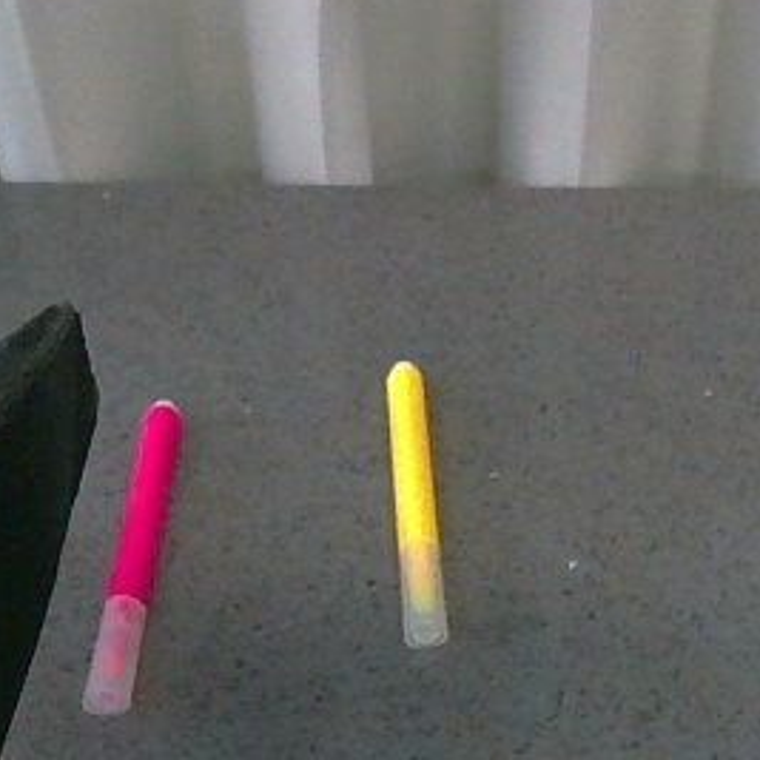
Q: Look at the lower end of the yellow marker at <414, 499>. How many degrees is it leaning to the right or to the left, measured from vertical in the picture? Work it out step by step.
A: Ends: lower <427, 646>; upper <402, 362>
Result: To the right by 5 degrees
